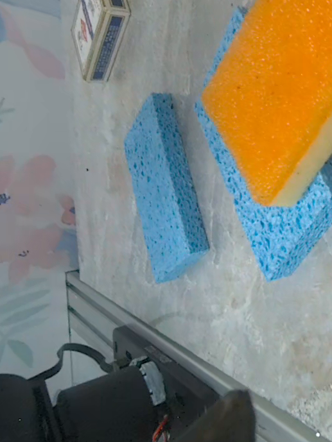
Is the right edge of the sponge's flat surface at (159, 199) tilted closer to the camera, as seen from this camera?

Yes.

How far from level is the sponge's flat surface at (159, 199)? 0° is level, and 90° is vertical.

1 degree.

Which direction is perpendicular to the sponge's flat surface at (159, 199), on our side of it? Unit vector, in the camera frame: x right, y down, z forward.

x=-0.93, y=0.12, z=-0.35

